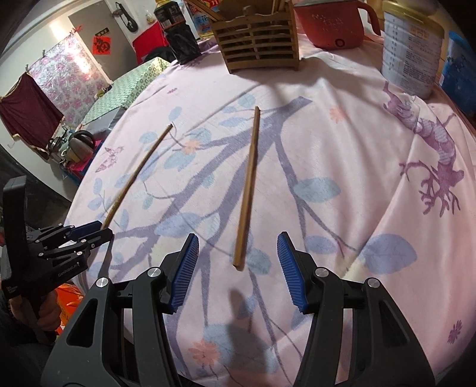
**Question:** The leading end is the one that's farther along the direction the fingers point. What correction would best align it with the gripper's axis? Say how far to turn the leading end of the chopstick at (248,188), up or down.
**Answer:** Turn it down by 47°.

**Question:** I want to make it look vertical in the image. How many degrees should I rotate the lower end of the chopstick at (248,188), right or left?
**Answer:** Turn it right by 7°.

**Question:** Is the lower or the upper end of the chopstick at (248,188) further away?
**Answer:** Upper.

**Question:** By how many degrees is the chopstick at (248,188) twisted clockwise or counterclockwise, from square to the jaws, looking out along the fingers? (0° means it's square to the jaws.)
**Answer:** Clockwise by 10°.

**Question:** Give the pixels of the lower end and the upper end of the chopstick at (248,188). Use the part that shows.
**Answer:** (237,270) and (258,106)

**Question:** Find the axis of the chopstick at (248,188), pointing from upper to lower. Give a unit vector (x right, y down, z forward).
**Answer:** [-0.14, 0.88, -0.45]

